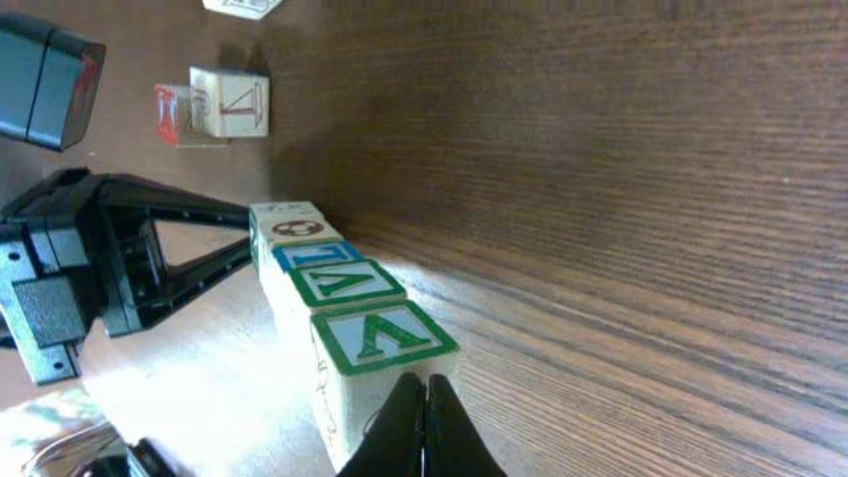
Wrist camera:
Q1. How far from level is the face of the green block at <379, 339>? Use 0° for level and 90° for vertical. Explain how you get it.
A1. Normal (right, down, forward): x=0.07, y=-0.95, z=-0.31
Up: x=-0.64, y=0.19, z=-0.75
Result: 90°

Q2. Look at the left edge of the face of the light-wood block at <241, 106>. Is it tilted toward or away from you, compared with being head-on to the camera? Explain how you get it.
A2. Normal (right, down, forward): x=0.75, y=0.35, z=-0.55
Result: toward

